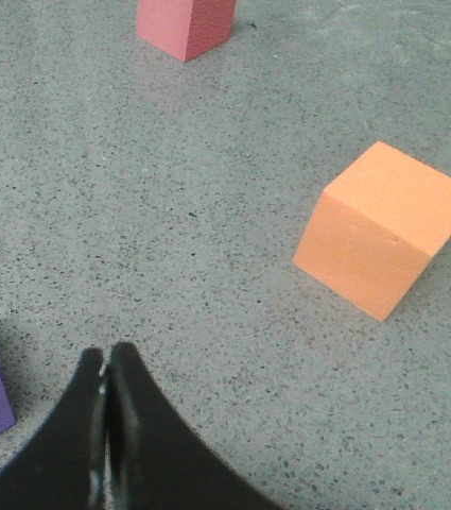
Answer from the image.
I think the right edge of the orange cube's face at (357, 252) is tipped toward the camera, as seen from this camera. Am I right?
Yes.
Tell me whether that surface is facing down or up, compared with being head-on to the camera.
Down.
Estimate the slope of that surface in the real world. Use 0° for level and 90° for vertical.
90 degrees.
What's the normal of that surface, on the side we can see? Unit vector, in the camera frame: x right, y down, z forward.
x=-0.62, y=0.54, z=-0.58
